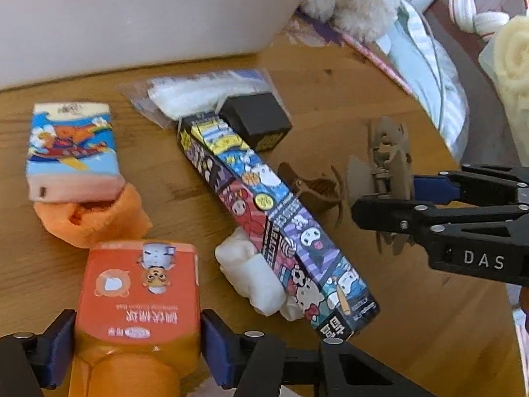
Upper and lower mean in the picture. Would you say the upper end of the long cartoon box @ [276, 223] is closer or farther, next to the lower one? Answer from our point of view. Farther.
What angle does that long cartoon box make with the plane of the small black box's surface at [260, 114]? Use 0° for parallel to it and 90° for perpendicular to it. 15°.
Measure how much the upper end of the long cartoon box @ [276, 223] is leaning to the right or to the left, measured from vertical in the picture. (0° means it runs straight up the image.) 38° left.
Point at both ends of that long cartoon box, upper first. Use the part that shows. [186, 118] and [356, 334]
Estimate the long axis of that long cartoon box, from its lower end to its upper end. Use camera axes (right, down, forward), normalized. [-0.60, -0.71, 0.37]
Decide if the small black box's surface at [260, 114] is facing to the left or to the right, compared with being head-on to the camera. Right.
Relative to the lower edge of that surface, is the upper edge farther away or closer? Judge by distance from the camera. Farther away.
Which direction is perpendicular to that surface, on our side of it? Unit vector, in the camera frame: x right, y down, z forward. [0.49, -0.43, -0.76]
